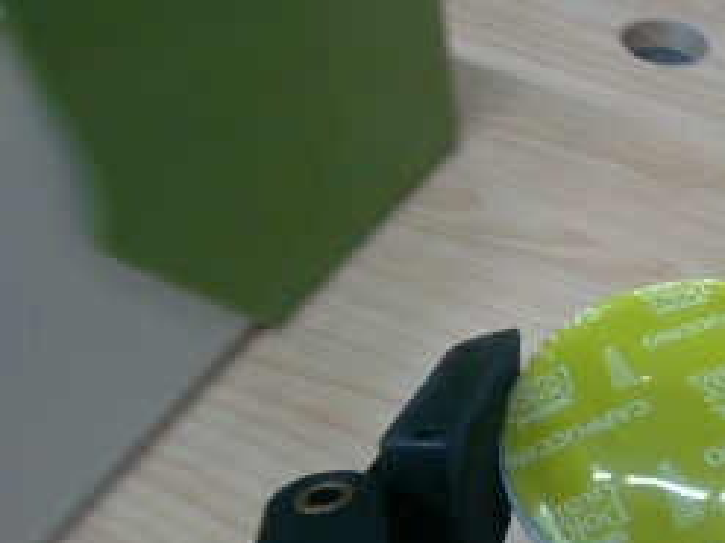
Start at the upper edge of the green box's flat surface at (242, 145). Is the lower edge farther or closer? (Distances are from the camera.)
farther
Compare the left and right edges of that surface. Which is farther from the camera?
right
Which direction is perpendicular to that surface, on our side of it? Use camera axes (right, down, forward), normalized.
(0.79, 0.31, -0.53)
